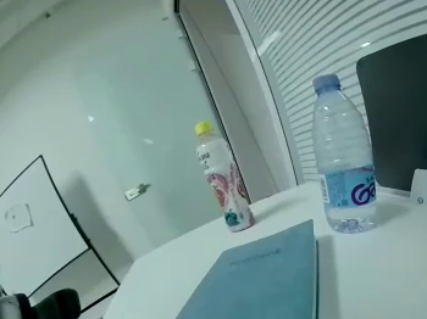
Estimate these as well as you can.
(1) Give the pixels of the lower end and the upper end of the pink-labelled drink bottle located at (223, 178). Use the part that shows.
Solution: (243, 230) and (201, 122)
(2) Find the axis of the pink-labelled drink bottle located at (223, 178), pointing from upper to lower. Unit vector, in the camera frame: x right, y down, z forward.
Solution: x=0.37, y=0.93, z=-0.08
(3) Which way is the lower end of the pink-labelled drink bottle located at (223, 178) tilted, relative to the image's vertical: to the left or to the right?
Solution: To the right.
